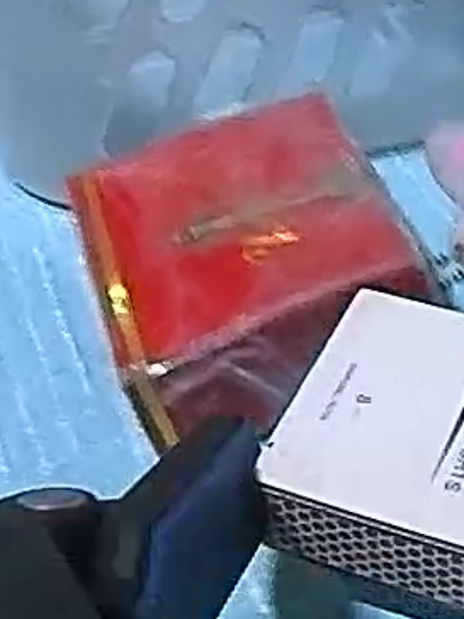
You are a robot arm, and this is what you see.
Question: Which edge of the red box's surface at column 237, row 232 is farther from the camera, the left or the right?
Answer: Left.

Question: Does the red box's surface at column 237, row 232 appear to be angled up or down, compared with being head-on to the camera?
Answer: Up.

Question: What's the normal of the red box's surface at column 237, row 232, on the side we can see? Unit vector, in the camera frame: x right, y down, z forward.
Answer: [-0.20, -0.73, -0.65]

